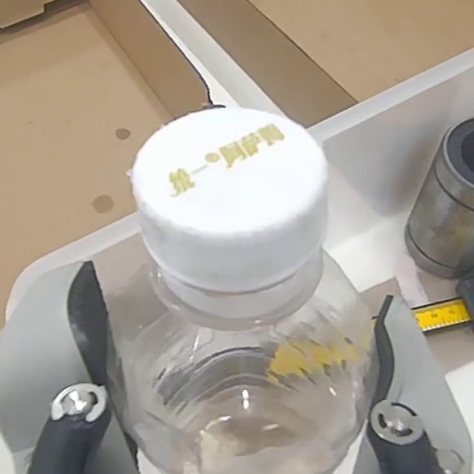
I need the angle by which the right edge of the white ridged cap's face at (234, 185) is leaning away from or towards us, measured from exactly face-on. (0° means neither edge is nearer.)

1° towards.

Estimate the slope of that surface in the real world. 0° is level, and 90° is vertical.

5°.

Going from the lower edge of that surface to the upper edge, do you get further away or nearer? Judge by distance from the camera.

Further away.

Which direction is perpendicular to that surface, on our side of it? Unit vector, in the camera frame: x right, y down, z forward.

(-0.01, -0.61, -0.79)

